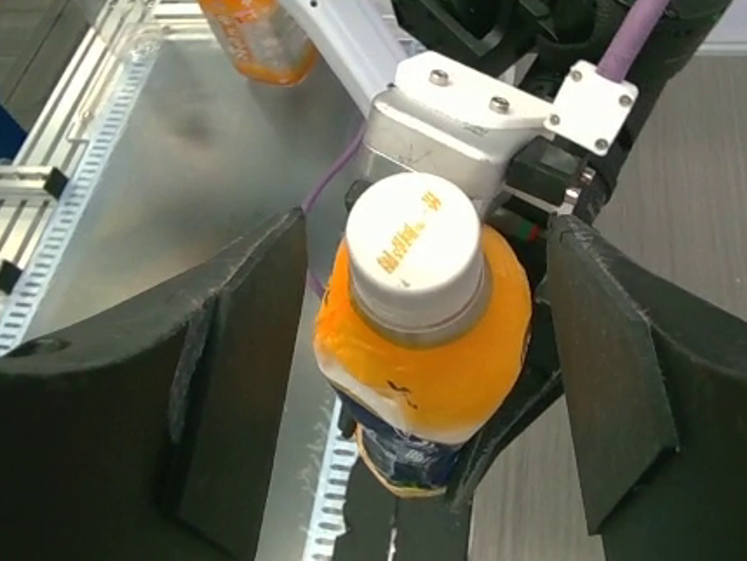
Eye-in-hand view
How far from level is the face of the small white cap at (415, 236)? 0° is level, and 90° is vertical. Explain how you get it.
Normal (right, down, forward): x=-0.05, y=-0.33, z=-0.94
Up: x=-0.22, y=-0.41, z=-0.89
Result: 11°
